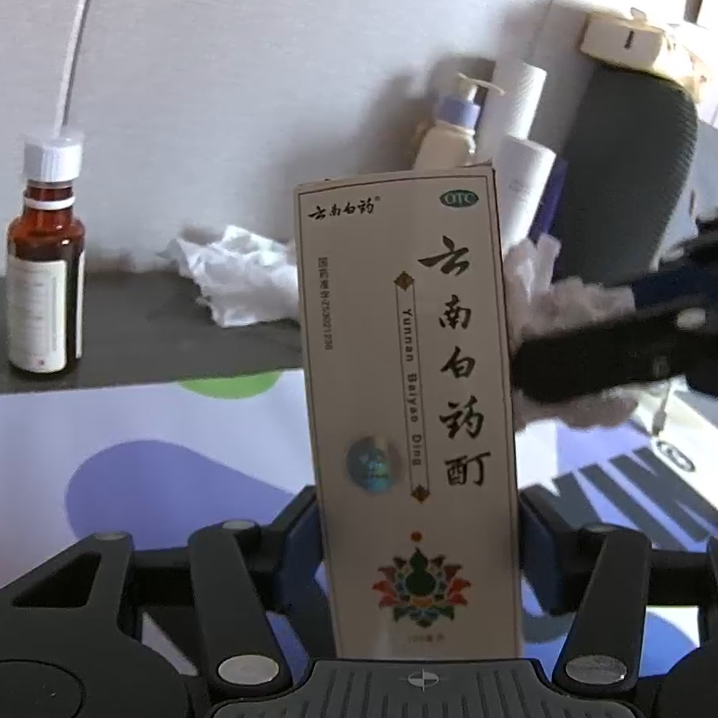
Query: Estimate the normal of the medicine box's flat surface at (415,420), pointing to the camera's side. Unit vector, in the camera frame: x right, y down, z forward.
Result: x=-0.22, y=0.01, z=-0.98
